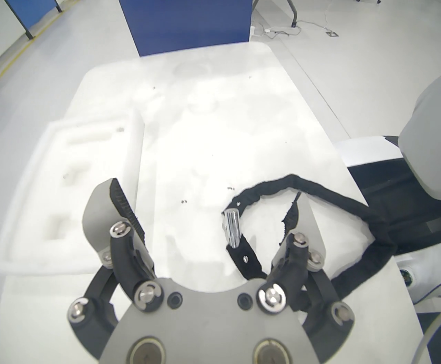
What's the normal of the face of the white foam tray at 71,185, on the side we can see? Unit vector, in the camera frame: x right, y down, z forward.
(-0.04, -0.50, -0.86)
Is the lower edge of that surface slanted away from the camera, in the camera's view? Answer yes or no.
No
